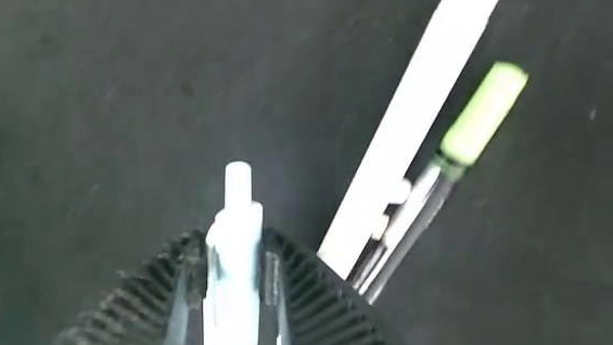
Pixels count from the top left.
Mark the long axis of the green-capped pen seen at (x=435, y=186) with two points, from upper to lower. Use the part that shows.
(x=517, y=67) and (x=360, y=295)
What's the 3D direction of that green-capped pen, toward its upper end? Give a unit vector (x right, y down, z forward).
(0.40, -0.79, -0.46)
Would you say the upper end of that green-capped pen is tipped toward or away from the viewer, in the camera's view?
toward
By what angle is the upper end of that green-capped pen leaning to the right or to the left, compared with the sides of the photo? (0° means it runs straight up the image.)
35 degrees right
